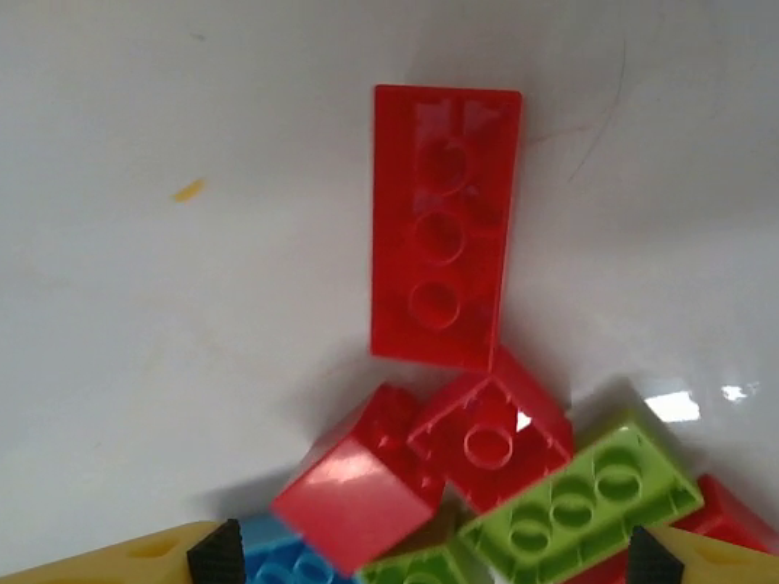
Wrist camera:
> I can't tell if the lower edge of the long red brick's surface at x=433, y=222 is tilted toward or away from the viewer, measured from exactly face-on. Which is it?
away from the viewer
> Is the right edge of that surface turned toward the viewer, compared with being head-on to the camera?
yes
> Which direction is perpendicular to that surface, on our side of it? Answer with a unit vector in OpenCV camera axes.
(-0.29, 0.28, -0.92)
